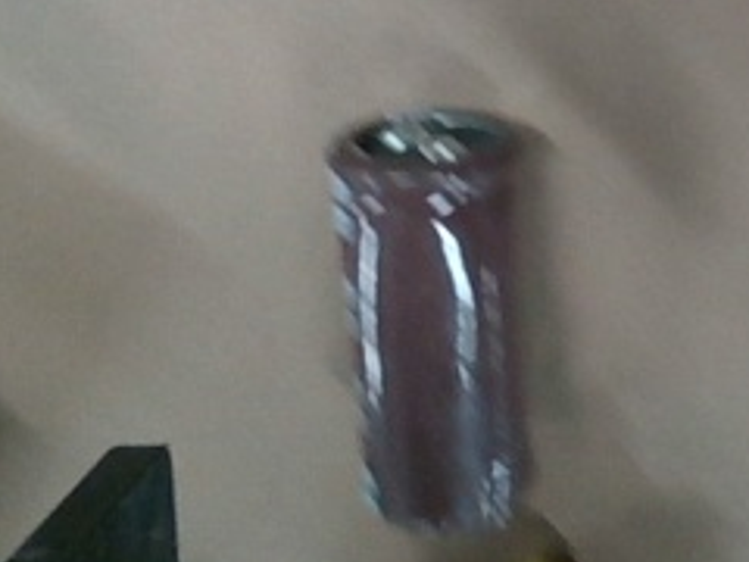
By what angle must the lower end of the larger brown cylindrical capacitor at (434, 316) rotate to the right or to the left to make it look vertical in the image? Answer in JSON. {"turn": "left", "degrees": 5}
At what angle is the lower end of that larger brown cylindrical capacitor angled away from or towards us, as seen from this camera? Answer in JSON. {"direction": "away", "degrees": 25}
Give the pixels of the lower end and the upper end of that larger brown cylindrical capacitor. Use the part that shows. (453, 534) and (416, 111)
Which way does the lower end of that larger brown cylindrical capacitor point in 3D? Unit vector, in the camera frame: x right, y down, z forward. x=0.10, y=0.92, z=0.38
